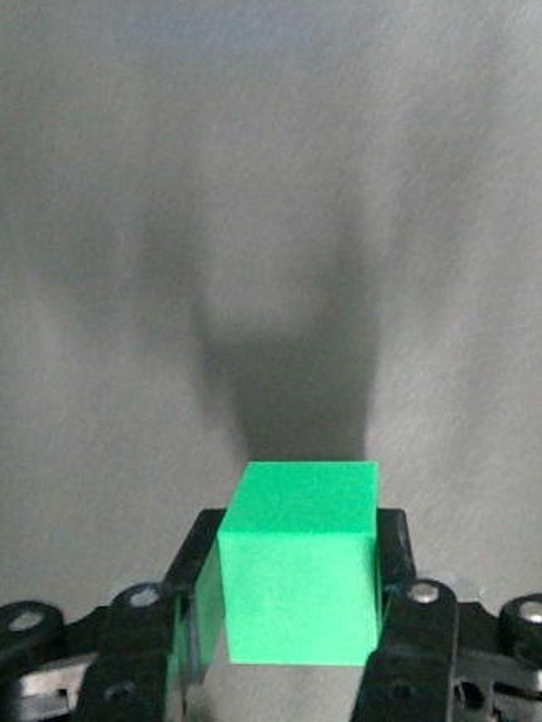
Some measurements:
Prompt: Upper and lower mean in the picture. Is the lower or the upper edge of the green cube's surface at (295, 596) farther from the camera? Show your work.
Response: Normal (right, down, forward): [-0.20, 0.26, -0.95]
Result: the lower edge

